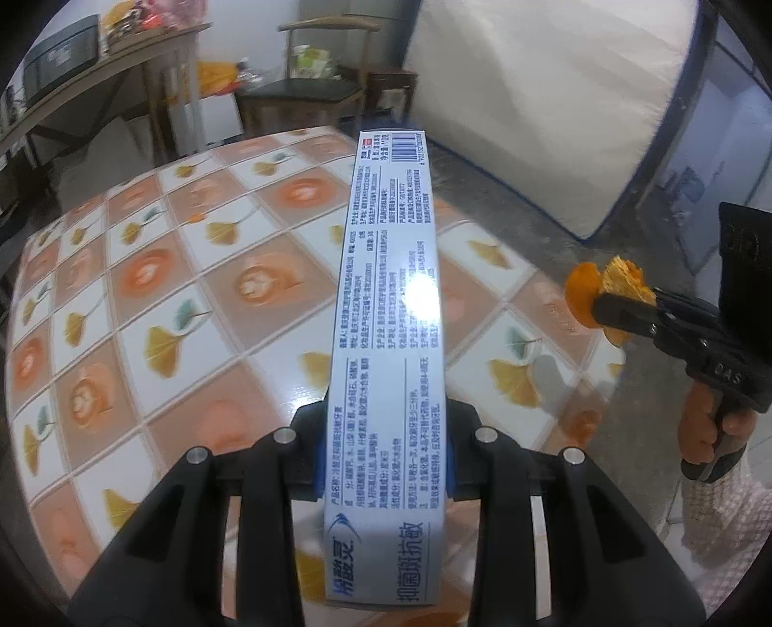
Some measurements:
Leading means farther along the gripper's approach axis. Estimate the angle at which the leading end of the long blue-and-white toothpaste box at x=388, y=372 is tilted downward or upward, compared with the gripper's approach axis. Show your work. Ends: upper x=391, y=129; lower x=385, y=609
Axis, lower to upper (right, down, forward): x=0.01, y=-0.90, z=0.43
Fingers: x=-0.01, y=-0.28, z=0.96
Result: Up by 48 deg.
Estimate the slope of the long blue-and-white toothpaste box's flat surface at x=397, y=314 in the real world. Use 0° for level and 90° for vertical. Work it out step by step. Normal (right, down, forward): x=0.00, y=-0.42, z=-0.91
Up: x=0.12, y=-0.56, z=-0.82
Result: 12 deg.
